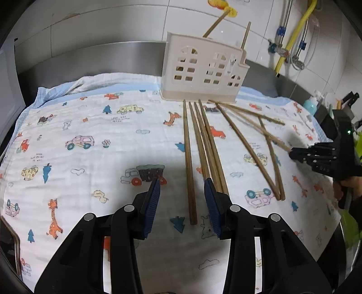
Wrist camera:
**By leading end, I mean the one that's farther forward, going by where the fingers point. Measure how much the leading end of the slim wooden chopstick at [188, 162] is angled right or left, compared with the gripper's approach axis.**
left by 2 degrees

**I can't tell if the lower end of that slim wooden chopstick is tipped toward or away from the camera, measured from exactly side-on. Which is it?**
toward

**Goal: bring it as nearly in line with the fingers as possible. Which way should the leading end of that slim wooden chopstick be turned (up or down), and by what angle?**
turn it down by 33 degrees

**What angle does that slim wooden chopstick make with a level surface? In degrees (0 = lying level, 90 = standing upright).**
0 degrees

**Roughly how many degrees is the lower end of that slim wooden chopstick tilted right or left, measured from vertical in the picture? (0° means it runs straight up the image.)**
right by 4 degrees

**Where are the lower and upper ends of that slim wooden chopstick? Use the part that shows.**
[193, 224] and [183, 99]

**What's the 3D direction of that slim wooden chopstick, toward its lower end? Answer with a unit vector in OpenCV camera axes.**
[0.03, 0.75, -0.66]

